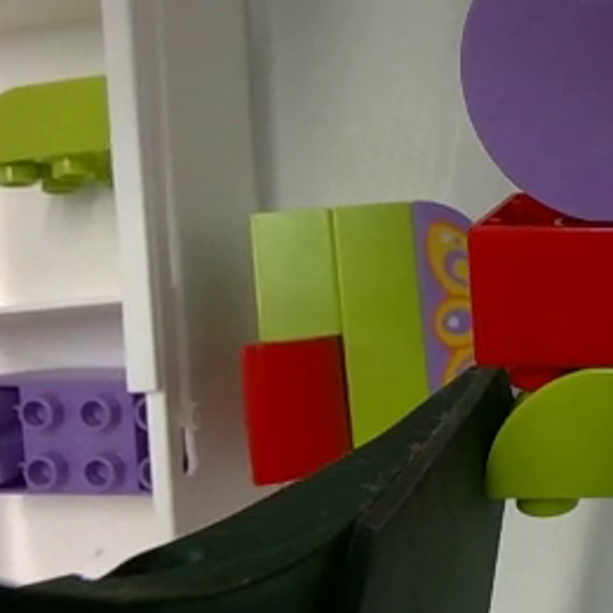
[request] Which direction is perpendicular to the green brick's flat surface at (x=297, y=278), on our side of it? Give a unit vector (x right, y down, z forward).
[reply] x=-0.25, y=-0.08, z=-0.96
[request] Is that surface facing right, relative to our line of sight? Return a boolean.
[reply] false
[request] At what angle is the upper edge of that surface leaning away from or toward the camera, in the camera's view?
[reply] 6° away
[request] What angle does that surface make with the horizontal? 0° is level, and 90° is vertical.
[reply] 13°
